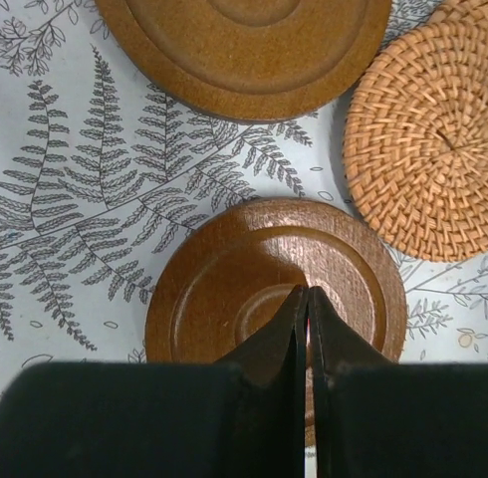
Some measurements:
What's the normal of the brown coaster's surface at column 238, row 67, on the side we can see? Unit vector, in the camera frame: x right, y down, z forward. [0.11, 0.10, -0.99]
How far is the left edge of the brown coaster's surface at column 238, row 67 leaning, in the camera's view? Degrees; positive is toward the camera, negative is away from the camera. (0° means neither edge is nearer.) 7
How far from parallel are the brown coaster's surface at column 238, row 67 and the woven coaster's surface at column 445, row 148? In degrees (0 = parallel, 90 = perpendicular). 3 degrees.
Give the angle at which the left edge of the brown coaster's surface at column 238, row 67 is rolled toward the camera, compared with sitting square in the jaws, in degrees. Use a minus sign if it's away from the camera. 17
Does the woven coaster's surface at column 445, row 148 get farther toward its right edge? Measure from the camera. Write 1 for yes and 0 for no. 1
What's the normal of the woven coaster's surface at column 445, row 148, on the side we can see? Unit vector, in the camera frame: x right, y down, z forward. [0.07, 0.14, -0.99]
